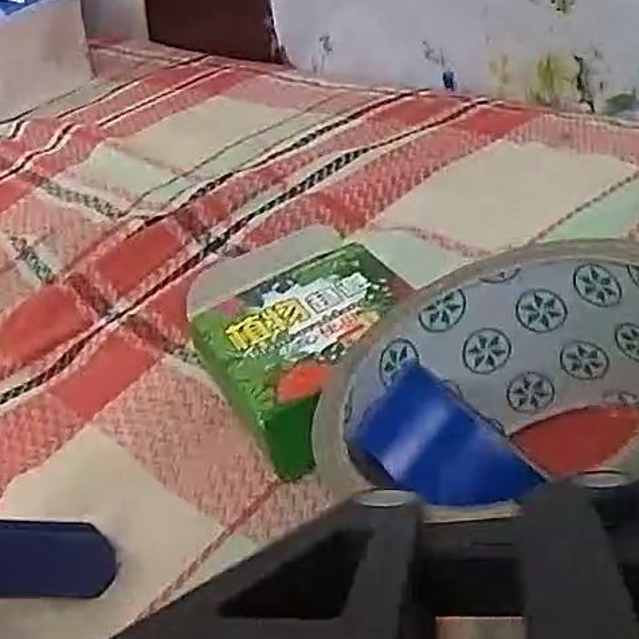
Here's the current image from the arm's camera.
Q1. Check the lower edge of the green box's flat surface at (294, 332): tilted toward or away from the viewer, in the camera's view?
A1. Toward.

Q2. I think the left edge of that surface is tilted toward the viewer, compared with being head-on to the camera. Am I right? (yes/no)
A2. No.

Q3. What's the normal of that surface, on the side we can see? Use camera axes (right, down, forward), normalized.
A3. [-0.27, -0.81, -0.52]

